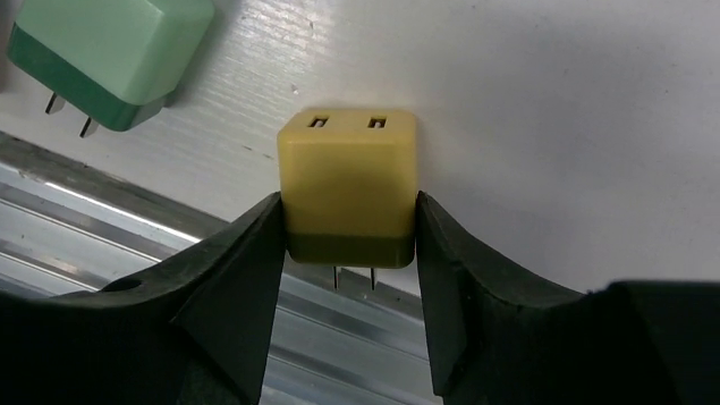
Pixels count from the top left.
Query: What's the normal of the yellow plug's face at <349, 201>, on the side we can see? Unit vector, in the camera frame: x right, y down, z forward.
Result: [-0.12, 0.43, -0.89]
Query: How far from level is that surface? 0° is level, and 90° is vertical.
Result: 4°
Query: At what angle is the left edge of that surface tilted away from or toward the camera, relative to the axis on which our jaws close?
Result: 6° away
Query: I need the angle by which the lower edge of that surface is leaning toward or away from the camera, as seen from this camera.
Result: 26° away
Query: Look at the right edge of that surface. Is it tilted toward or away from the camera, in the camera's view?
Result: toward
